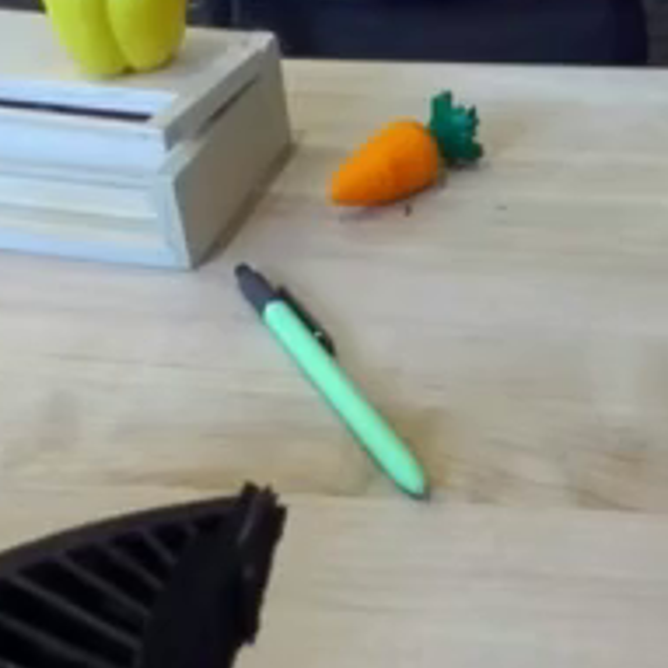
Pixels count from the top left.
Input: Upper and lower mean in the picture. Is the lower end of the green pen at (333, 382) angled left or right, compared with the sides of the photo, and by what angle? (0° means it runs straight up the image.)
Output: 38 degrees right
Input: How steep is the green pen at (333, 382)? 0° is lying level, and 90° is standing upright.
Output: 0 degrees
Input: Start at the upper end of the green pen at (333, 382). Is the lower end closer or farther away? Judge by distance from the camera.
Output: closer
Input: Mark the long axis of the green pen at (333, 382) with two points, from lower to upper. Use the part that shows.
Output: (422, 496) and (242, 265)
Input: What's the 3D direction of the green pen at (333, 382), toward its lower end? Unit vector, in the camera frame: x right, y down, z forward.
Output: x=0.41, y=0.52, z=-0.75
